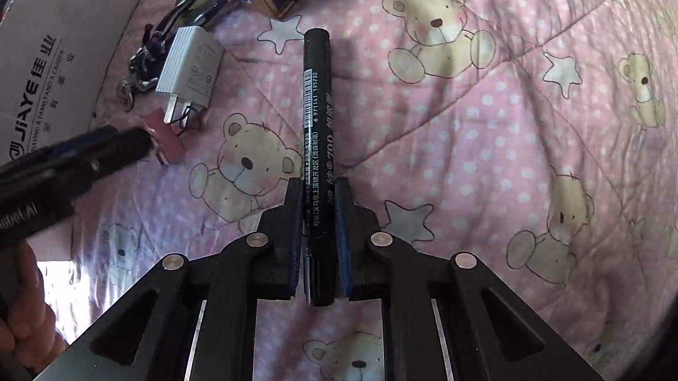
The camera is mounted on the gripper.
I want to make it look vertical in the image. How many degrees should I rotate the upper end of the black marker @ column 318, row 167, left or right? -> turn it right by 1°
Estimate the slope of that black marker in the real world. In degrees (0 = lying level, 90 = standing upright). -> 2°
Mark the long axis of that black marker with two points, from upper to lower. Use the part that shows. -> column 317, row 28 and column 319, row 305
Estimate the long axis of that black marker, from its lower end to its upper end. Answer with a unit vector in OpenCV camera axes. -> x=-0.02, y=-1.00, z=0.05
